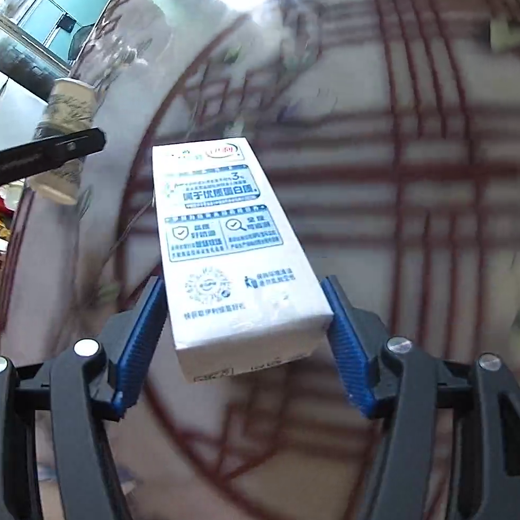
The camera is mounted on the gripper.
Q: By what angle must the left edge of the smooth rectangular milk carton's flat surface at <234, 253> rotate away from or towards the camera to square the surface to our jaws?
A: turn it 1° away from the camera
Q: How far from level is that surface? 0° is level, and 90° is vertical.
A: 37°
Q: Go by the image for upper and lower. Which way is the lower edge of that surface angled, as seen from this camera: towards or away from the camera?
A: towards the camera
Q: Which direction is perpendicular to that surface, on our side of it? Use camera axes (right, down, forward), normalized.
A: x=0.05, y=-0.61, z=-0.79
